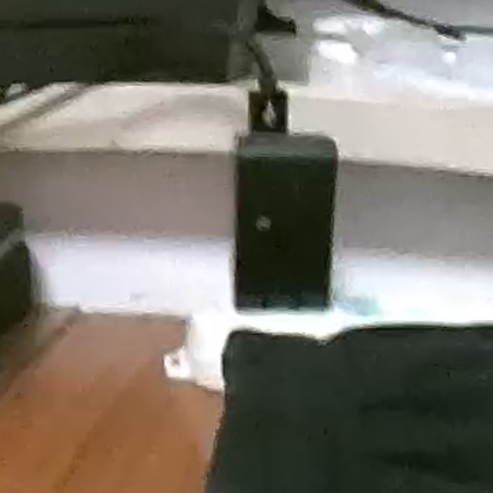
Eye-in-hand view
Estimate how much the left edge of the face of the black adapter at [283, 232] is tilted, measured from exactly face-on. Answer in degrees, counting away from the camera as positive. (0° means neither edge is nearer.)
-5
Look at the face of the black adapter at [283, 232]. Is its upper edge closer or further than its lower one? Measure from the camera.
Closer.
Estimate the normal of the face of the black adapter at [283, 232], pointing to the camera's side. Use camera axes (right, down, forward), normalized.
(0.05, 0.23, -0.97)
